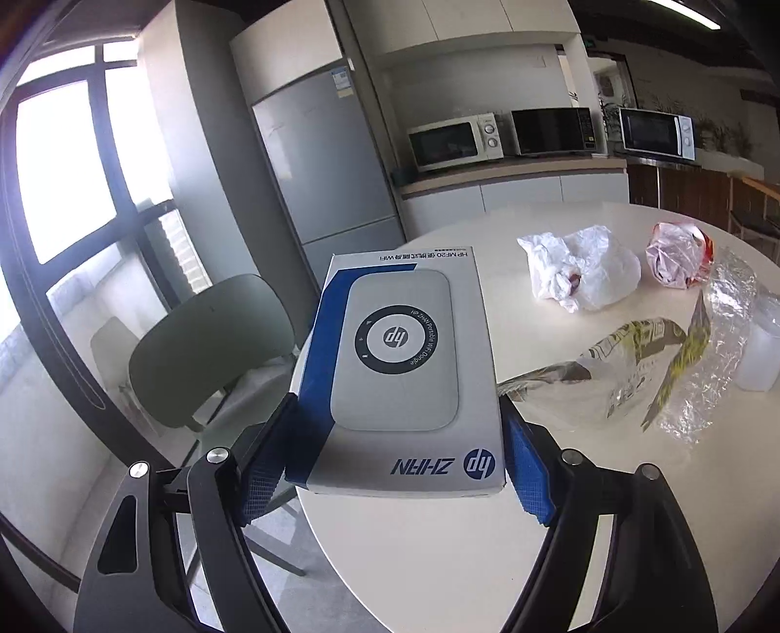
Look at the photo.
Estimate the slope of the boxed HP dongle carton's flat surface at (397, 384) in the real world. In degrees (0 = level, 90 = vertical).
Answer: 23 degrees.
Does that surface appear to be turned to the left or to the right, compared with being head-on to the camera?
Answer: Left.
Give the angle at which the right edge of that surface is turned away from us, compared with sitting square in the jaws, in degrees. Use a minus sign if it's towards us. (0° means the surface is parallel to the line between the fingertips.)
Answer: -9
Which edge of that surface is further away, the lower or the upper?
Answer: Upper.
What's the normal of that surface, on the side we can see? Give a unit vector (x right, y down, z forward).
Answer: (-0.16, -0.61, -0.78)
